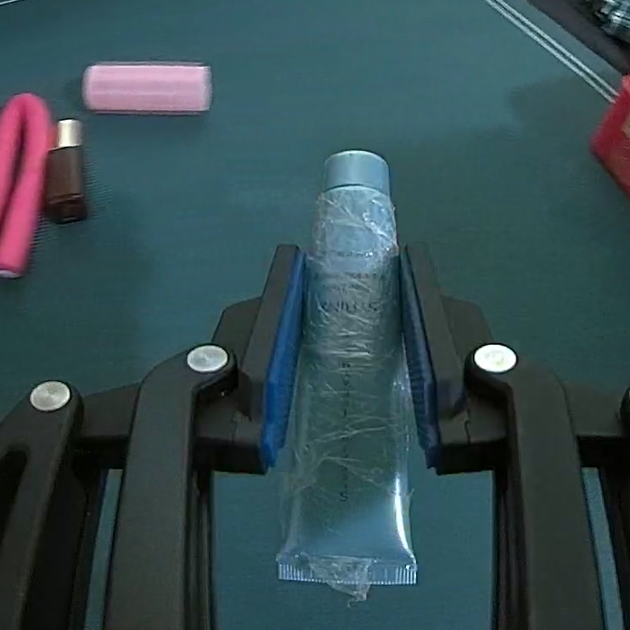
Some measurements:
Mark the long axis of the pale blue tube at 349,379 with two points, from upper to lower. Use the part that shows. 358,150 and 339,602
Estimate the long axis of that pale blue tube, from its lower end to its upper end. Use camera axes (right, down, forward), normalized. (0.08, -0.87, 0.48)
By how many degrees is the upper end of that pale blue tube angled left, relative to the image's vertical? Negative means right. -2
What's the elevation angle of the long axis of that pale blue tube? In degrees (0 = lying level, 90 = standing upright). 3°.
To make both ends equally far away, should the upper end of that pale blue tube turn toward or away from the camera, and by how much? Turn it toward the camera by 27°.
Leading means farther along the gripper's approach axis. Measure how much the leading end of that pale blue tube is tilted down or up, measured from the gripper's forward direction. Up by 24°.
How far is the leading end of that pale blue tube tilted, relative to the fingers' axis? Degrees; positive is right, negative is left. 3
